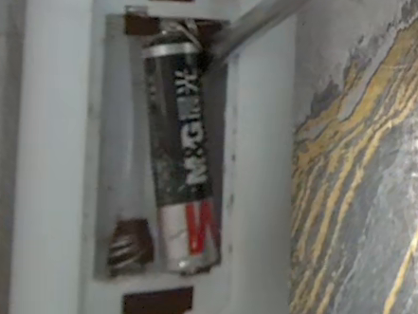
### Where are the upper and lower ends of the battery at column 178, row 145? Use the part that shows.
column 168, row 19 and column 189, row 275

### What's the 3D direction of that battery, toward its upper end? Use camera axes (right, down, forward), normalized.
x=-0.11, y=-0.99, z=-0.09

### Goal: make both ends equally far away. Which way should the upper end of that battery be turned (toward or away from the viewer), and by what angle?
Turn it away from the viewer by 4°

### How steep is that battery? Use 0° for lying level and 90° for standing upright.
1°

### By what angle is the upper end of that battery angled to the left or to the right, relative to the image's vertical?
To the left by 5°

